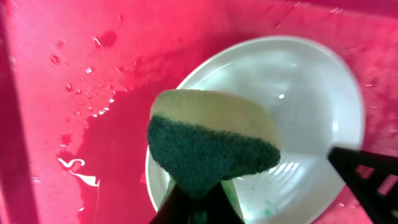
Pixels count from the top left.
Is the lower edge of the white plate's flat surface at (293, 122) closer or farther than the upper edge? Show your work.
Normal (right, down, forward): x=0.22, y=0.31, z=-0.92
Result: farther
